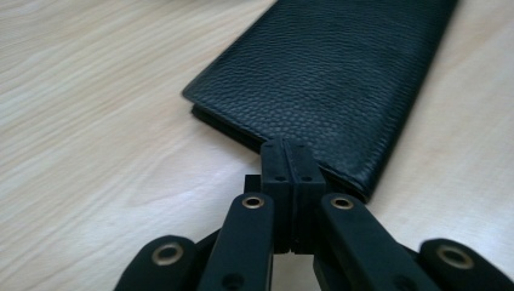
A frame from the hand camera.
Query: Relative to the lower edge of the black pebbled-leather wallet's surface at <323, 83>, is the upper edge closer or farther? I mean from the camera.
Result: Farther
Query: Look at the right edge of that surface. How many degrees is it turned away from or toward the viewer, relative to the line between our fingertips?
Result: Toward by 1 deg
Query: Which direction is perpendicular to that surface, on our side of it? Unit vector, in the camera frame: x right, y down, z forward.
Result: [-0.02, -0.50, -0.86]
